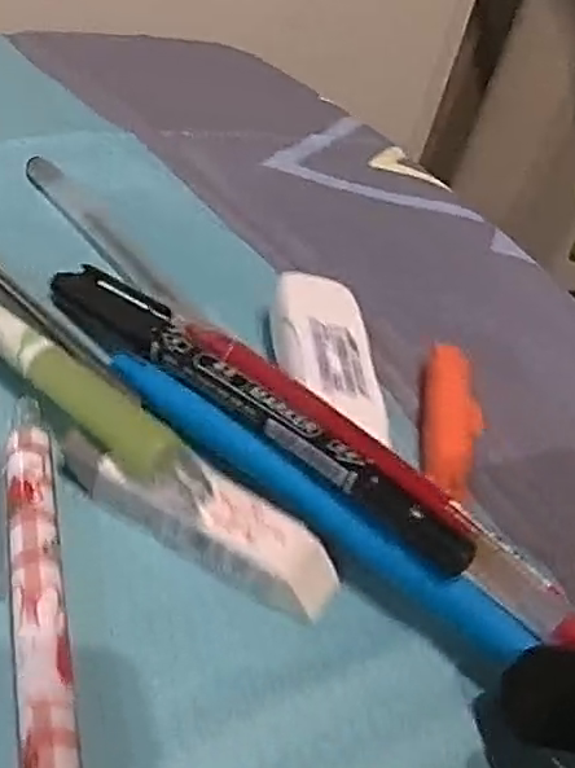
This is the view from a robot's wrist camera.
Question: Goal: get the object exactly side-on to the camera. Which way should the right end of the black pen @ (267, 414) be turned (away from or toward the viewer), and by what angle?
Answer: turn it 23 deg away from the viewer

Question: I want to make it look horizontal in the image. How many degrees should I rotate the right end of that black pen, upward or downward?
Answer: turn it 35 deg upward

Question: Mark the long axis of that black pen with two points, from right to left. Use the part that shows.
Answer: (467, 569) and (55, 275)

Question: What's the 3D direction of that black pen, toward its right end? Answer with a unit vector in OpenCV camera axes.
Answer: [0.77, 0.53, -0.35]

